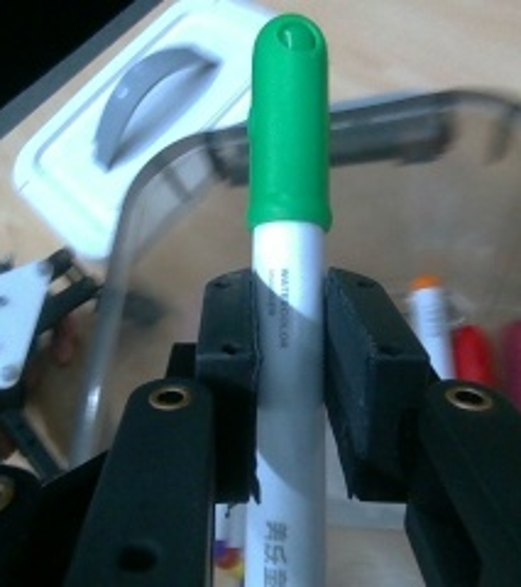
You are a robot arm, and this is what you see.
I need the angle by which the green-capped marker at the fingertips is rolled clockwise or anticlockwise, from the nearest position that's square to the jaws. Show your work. Ends: upper 289,15; lower 292,229
Axis, lower to upper (right, down, forward): [0.00, -1.00, 0.09]
Fingers: [-0.05, -0.31, 0.95]
Result: 0°
